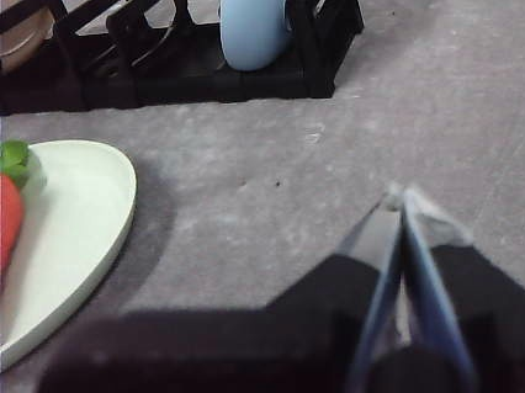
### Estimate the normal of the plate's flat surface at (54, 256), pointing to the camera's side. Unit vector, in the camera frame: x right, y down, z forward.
x=-0.39, y=-0.70, z=-0.60

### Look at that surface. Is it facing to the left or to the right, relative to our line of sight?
Left

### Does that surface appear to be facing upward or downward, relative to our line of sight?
Up

